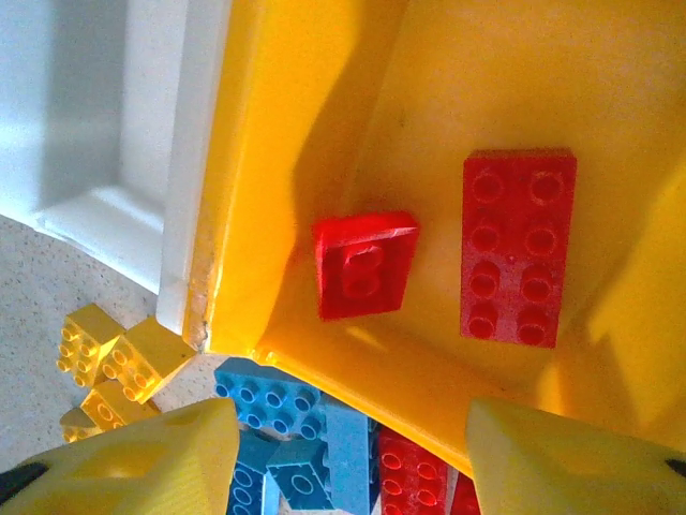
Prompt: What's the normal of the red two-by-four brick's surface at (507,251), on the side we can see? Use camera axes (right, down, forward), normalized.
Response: [-0.41, 0.30, -0.86]

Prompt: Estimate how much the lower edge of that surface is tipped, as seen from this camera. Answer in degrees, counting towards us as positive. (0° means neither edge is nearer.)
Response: -17

